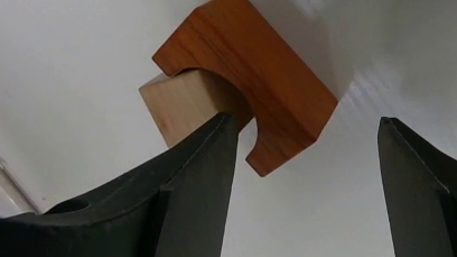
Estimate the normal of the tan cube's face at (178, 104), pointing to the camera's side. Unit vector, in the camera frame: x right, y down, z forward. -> [-0.46, 0.49, -0.74]
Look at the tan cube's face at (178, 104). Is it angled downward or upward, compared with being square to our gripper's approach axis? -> Up.
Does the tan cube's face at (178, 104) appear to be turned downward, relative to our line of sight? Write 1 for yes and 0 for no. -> 1
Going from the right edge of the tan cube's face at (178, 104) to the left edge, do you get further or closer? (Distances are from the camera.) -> Further.
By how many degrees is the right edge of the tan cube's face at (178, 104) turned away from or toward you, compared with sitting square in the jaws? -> Toward by 19 degrees.
